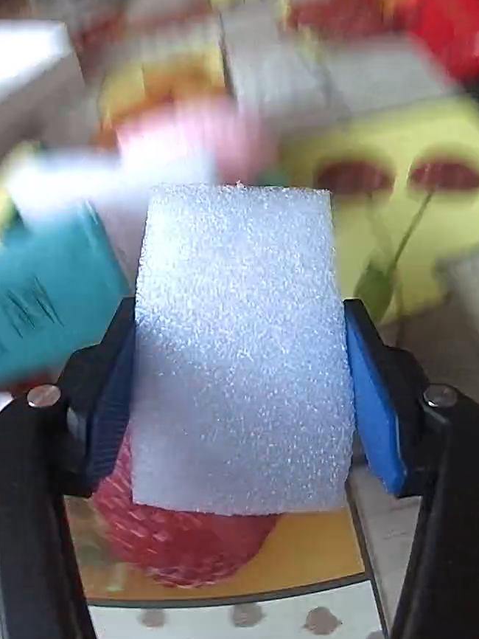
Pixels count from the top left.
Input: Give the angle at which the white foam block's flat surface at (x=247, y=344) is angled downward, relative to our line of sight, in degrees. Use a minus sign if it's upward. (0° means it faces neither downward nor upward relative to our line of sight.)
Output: -18
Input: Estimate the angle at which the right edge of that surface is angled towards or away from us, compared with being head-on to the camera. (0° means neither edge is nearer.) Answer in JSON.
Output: {"direction": "towards", "degrees": 4}
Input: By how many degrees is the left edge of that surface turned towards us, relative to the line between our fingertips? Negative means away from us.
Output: -4
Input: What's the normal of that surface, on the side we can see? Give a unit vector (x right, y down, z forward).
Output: [-0.08, -0.35, -0.93]
